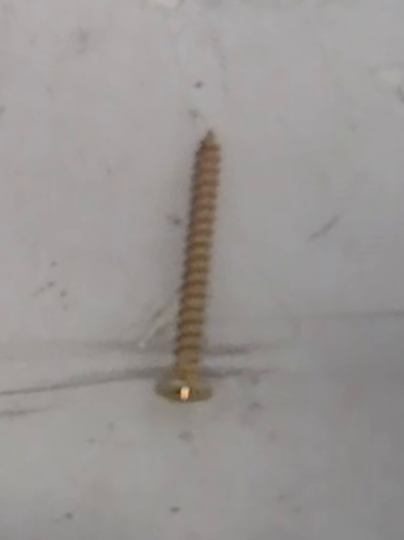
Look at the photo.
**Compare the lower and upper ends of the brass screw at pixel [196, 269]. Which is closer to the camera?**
Lower

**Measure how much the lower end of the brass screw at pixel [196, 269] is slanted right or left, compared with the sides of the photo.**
Left by 6 degrees

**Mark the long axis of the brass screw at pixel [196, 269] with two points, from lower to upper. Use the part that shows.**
[183, 402] and [210, 130]

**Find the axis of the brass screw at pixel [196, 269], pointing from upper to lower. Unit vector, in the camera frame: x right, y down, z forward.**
[-0.06, 0.90, -0.43]

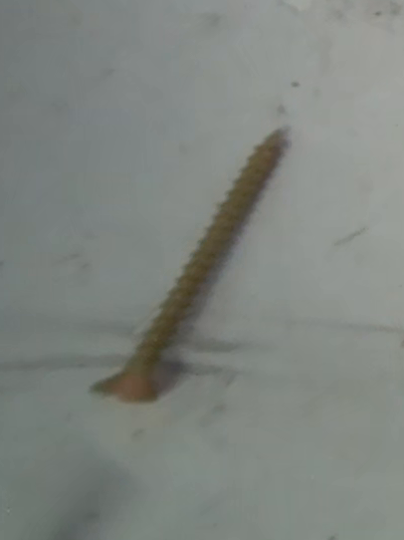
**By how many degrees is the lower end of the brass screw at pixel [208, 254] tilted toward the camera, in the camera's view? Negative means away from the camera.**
-1

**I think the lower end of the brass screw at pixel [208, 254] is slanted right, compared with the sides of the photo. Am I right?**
No

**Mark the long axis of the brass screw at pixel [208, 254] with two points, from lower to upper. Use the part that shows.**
[120, 401] and [283, 129]

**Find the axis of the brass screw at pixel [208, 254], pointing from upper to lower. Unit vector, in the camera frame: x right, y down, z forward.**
[-0.40, 0.92, 0.03]

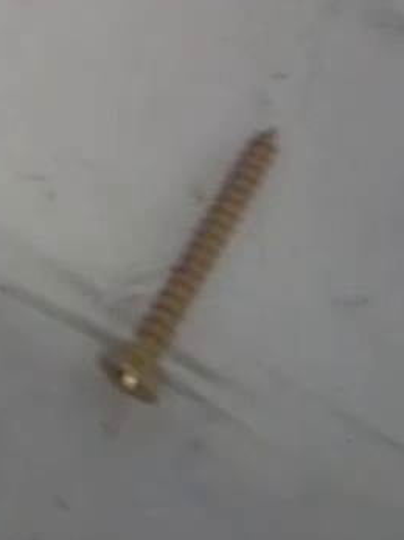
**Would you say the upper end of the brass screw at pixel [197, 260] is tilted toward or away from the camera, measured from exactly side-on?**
Away

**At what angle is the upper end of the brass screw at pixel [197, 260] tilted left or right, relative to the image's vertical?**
Right by 30 degrees

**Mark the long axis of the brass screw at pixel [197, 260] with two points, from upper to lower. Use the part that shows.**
[272, 131] and [121, 390]

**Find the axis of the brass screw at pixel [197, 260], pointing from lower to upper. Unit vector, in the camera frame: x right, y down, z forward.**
[0.49, -0.77, 0.41]

